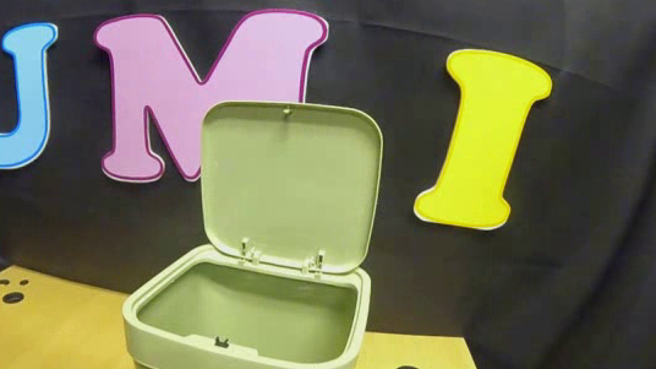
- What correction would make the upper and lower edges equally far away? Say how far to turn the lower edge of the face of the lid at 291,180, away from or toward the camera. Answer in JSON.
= {"turn": "toward", "degrees": 17}
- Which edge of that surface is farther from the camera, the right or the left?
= the left edge
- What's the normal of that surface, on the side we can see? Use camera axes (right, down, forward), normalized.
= x=-0.16, y=0.29, z=-0.94
